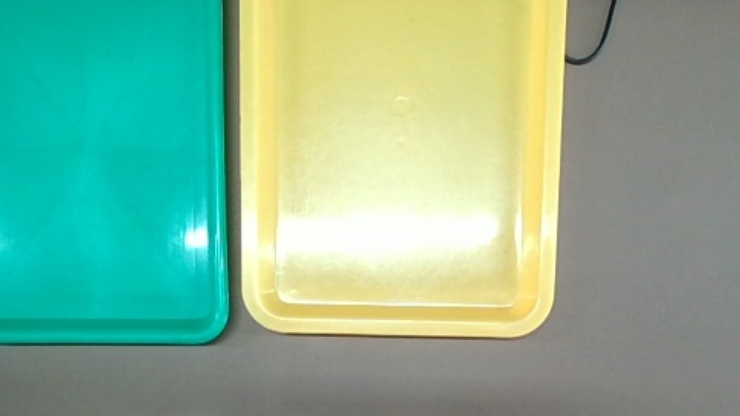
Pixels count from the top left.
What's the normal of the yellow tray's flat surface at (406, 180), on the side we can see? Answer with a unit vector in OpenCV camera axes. x=-0.06, y=-0.15, z=-0.99
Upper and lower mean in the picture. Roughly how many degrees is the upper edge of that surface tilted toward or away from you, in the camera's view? away from me by 11 deg
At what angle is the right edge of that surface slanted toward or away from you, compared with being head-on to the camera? 0 deg
